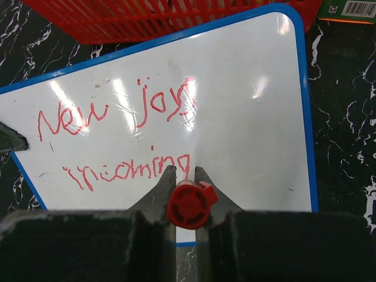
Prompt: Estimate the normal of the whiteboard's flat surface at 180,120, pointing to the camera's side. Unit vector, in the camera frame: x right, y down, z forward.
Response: (-0.19, 0.36, -0.91)

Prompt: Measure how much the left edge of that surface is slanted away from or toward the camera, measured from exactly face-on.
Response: 13° away.

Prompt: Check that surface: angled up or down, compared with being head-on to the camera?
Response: Down.

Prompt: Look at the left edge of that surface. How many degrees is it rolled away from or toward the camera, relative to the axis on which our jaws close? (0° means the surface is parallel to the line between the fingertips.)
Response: 10° away.

